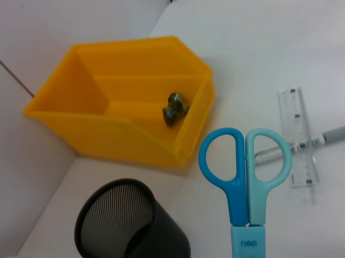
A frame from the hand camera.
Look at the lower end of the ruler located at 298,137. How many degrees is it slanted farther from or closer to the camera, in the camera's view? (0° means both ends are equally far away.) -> 45 degrees closer to the camera
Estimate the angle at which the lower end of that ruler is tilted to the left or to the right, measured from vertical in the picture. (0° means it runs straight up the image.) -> 13 degrees to the right
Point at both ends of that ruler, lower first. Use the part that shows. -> 309,186 and 287,88
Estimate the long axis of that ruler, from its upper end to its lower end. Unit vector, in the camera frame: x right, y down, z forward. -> (-0.12, 0.69, -0.72)
